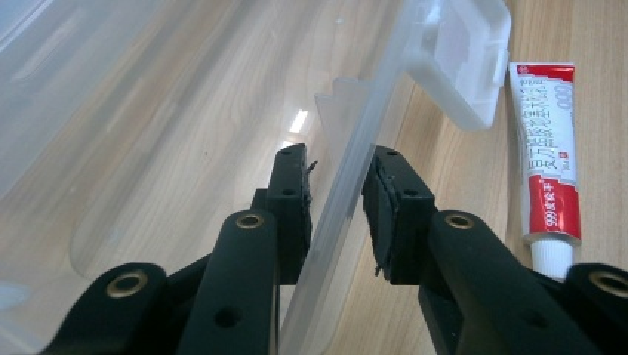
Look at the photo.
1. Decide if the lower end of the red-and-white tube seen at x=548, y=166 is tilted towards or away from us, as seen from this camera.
Towards us
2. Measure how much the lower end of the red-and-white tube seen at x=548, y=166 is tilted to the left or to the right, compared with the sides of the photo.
2 deg to the right
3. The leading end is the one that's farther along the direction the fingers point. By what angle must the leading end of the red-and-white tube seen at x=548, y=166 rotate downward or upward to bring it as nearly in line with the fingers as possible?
Turn it 45 deg downward
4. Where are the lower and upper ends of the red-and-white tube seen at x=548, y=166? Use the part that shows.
x=552, y=277 and x=544, y=56
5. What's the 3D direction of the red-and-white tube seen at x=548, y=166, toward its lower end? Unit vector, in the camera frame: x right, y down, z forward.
x=-0.29, y=0.85, z=-0.44
